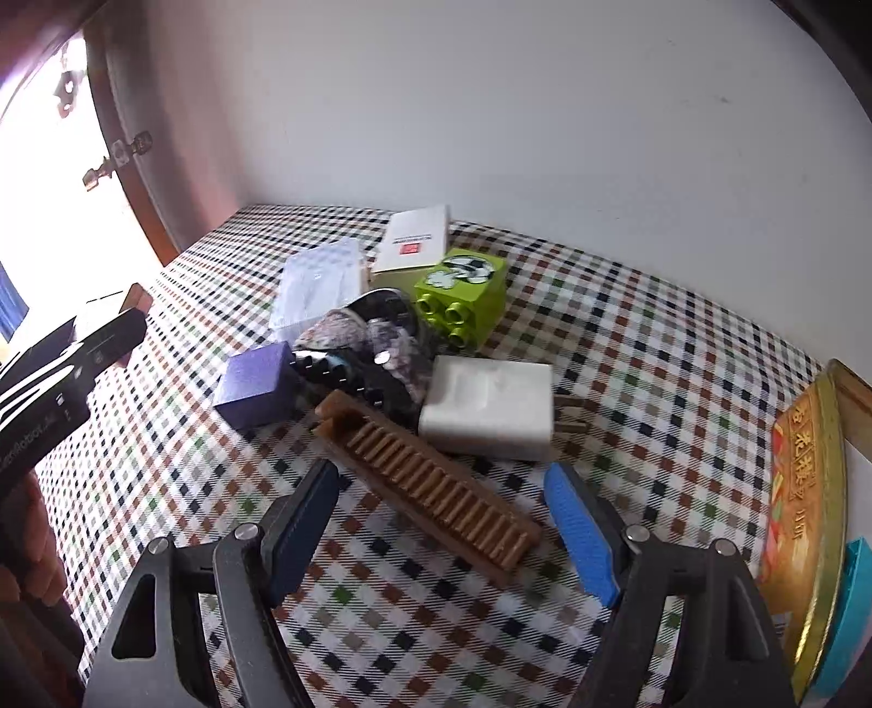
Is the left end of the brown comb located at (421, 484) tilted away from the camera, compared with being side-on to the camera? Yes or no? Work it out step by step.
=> Ends: left (321, 402); right (527, 557)
Axis, right to left (right, down, forward): (-0.77, -0.43, 0.47)
Result: yes
